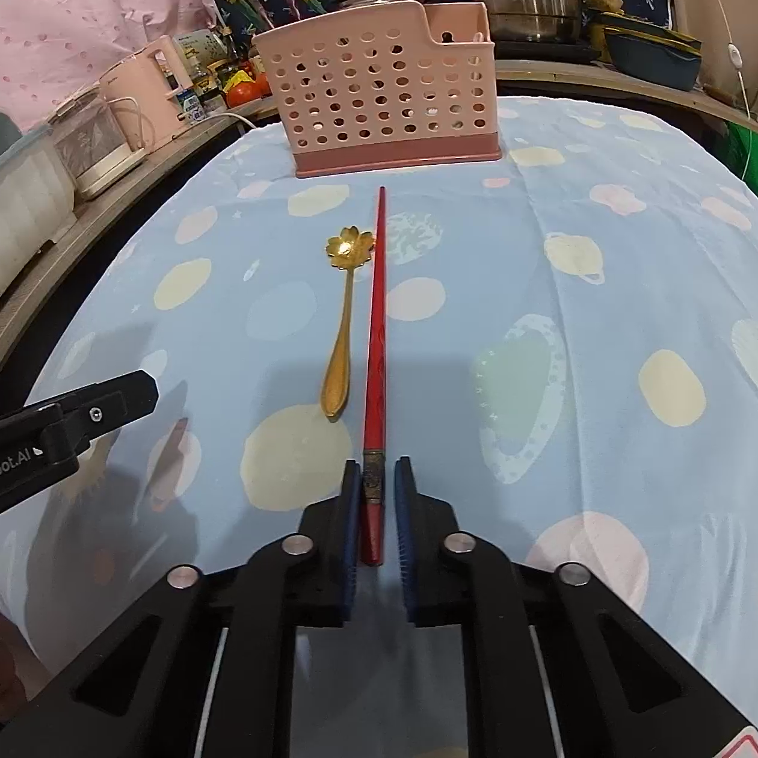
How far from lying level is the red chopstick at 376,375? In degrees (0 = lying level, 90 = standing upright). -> 0 degrees
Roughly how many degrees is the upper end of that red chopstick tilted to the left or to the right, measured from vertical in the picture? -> right by 2 degrees
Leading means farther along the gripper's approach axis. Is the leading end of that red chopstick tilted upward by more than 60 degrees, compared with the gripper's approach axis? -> no
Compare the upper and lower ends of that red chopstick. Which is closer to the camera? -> lower
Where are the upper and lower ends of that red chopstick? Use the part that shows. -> 381,186 and 371,565
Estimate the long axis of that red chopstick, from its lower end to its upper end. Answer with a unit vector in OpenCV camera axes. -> (0.02, -0.82, 0.58)
